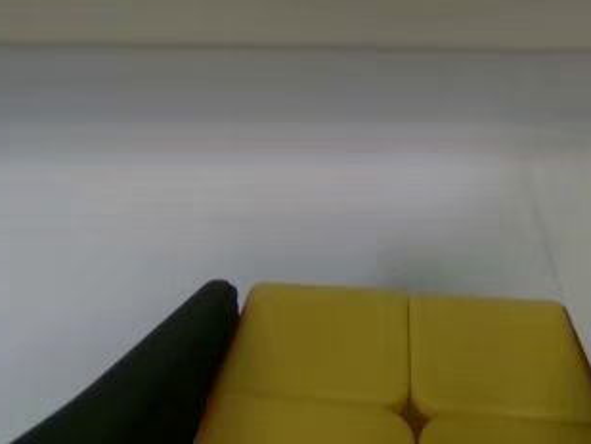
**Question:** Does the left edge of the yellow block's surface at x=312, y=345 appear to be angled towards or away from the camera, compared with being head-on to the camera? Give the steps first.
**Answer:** Normal (right, down, forward): x=-0.15, y=-0.68, z=-0.72
Result: away from the camera

